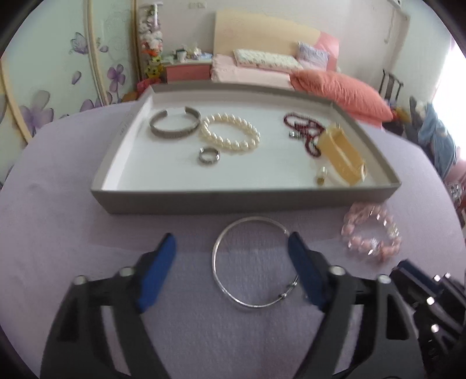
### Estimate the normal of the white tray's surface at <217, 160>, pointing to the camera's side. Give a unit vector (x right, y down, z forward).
[0.09, -0.58, -0.81]

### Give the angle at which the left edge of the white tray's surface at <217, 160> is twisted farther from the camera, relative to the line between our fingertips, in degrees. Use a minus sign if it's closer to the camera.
-4

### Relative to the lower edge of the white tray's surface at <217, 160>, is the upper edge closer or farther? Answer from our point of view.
farther

